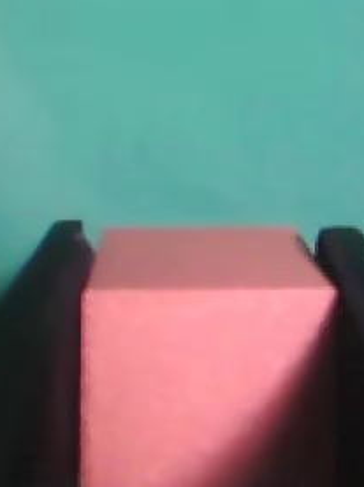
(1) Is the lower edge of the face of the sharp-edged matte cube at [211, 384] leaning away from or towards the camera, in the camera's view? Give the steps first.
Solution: Normal (right, down, forward): [0.05, 0.19, -0.98]
Result: away
